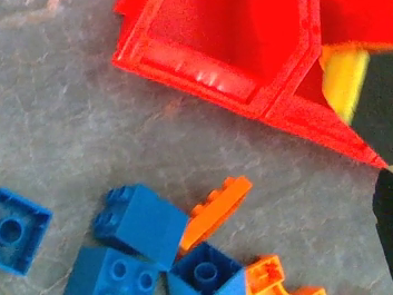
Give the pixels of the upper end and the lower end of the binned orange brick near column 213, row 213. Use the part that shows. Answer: column 247, row 178 and column 178, row 249
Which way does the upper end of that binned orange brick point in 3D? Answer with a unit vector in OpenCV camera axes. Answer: [0.63, -0.51, 0.58]
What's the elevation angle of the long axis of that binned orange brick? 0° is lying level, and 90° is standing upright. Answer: 0 deg
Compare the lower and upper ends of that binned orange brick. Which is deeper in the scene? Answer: the upper end
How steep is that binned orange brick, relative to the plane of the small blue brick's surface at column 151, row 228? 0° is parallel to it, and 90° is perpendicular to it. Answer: 0 deg
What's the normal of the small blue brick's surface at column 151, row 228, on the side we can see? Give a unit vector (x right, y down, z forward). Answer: [0.59, -0.18, -0.79]
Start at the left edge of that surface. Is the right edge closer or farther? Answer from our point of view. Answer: farther
